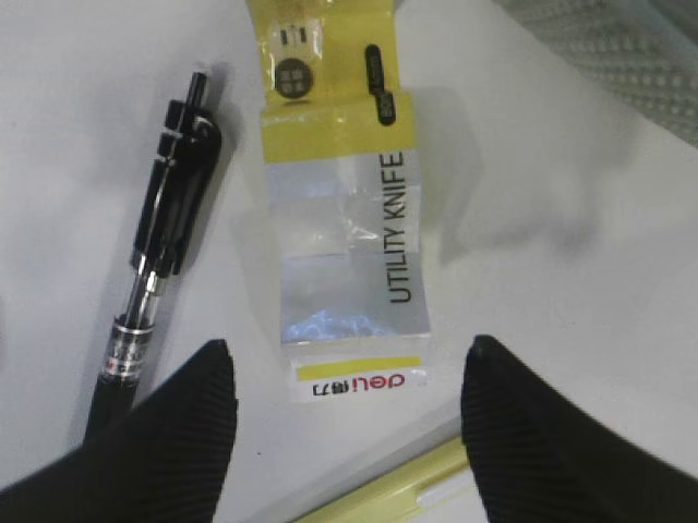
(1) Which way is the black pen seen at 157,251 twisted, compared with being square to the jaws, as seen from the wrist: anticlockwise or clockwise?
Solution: clockwise
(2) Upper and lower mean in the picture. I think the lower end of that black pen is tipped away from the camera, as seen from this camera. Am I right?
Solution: yes
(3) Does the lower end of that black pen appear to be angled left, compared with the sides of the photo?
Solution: yes
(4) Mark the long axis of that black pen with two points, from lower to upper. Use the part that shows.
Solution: 100,441 and 208,76
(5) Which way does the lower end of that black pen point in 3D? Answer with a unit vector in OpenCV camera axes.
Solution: (-0.34, 0.92, 0.22)
